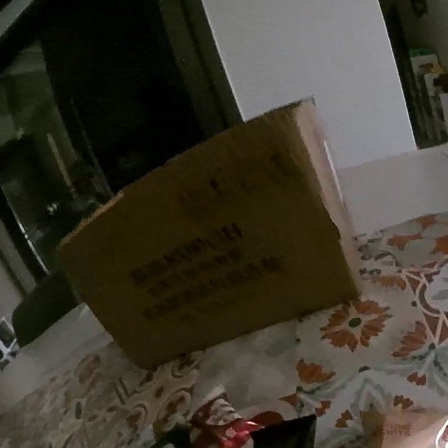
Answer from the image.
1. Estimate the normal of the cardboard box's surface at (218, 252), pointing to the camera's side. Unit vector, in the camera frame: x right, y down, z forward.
(-0.24, 0.42, -0.88)
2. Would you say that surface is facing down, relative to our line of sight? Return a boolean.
true
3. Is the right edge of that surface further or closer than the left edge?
closer
